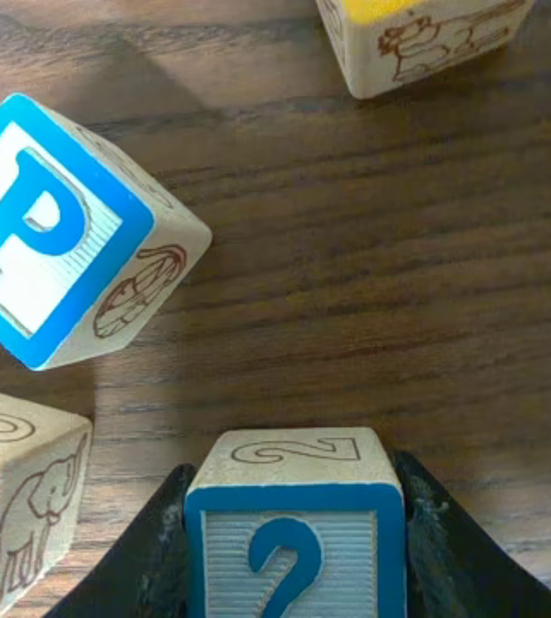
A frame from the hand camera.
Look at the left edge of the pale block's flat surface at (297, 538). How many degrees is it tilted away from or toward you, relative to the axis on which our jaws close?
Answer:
1 deg away
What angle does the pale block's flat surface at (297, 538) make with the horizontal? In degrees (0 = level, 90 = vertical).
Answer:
7 deg
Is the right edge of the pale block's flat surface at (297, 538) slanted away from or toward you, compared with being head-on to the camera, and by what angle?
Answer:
0 deg
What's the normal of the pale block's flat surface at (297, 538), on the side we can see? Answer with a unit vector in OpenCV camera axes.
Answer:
(-0.03, 0.00, -1.00)
